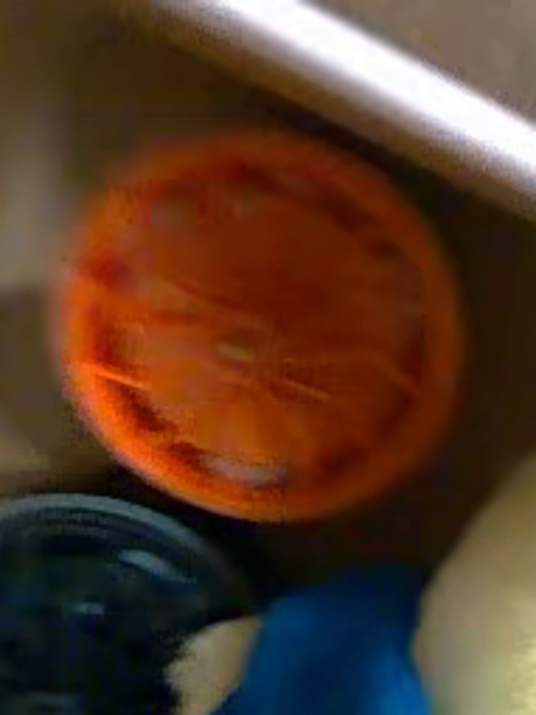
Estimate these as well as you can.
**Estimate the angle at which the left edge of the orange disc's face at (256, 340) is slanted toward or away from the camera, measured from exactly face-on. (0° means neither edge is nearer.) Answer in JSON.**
{"direction": "away", "degrees": 10}

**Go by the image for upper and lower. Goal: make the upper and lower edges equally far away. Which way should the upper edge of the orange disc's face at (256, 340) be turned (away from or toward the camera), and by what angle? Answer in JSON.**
{"turn": "away", "degrees": 2}

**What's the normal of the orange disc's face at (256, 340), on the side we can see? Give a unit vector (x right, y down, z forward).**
x=-0.16, y=0.06, z=-0.99

